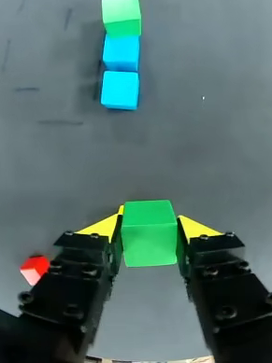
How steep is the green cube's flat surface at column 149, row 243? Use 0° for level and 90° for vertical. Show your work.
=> Normal (right, down, forward): x=-0.07, y=0.36, z=-0.93
Up: x=-0.04, y=0.25, z=-0.97
Result: 7°
